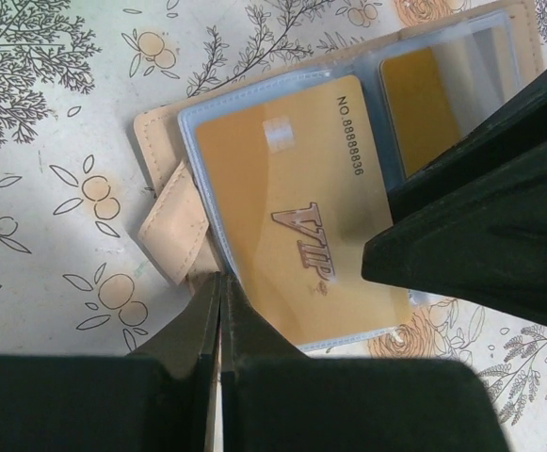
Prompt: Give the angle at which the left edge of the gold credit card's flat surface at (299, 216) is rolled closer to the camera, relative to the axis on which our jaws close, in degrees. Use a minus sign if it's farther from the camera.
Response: -7

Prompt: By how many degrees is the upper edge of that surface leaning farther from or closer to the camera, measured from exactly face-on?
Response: 10° closer.

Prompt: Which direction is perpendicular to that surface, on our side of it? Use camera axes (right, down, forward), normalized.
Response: [-0.01, 0.19, -0.98]

